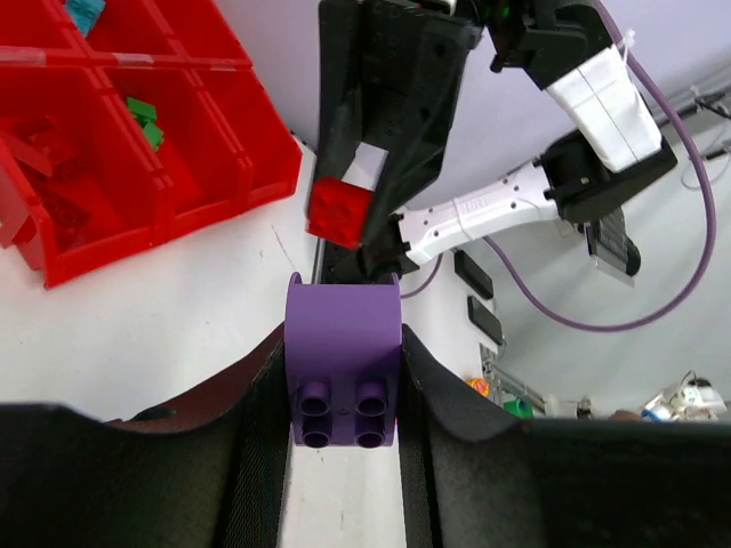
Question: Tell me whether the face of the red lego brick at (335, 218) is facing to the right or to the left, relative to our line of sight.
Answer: To the left.

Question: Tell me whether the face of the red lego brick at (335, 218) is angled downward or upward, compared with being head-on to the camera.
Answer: Downward.

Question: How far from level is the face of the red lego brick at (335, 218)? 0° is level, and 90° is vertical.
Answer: 88 degrees.

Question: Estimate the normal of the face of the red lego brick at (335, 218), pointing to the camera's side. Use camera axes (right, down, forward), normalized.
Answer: [-0.31, 0.49, -0.82]

